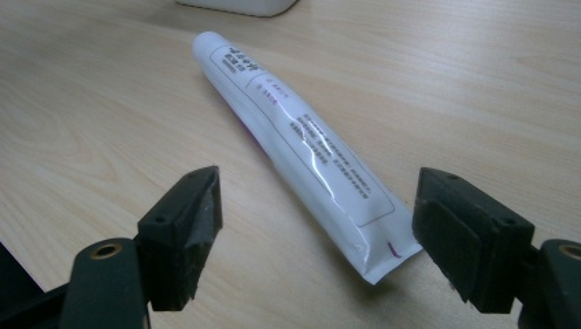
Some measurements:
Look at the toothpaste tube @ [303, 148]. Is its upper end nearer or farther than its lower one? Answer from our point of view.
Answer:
farther
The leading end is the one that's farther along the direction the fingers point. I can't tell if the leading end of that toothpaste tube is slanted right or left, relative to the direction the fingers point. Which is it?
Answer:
left
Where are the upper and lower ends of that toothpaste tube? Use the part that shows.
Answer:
[201, 33] and [404, 261]
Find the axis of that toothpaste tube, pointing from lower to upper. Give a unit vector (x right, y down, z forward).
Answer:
(-0.55, -0.67, 0.51)
